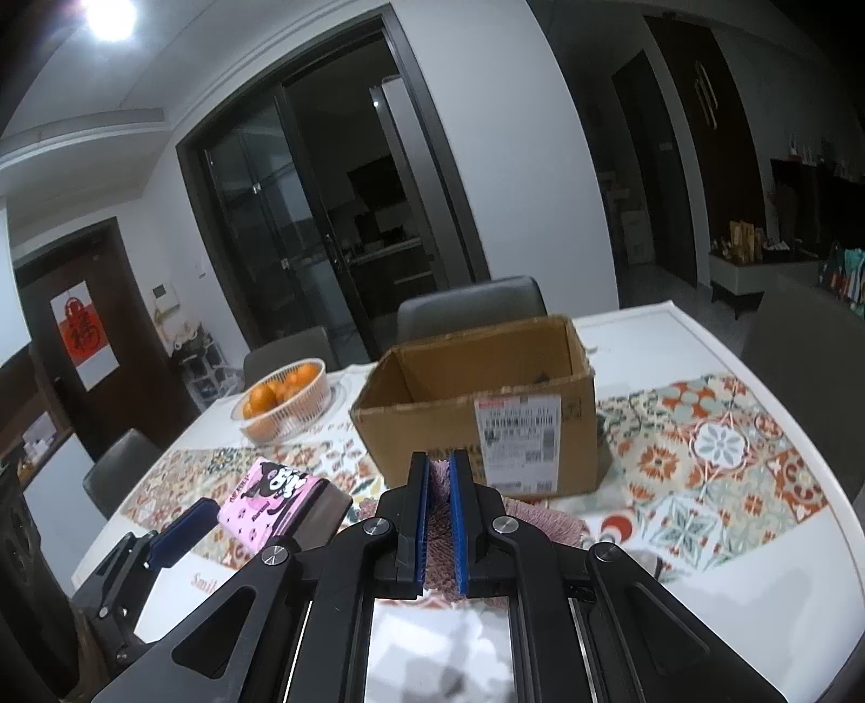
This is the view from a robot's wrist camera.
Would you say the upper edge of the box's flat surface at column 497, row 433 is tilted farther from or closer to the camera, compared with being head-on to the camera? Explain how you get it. Normal (right, down, forward): [-0.21, 0.46, -0.86]
Result: Closer to the camera
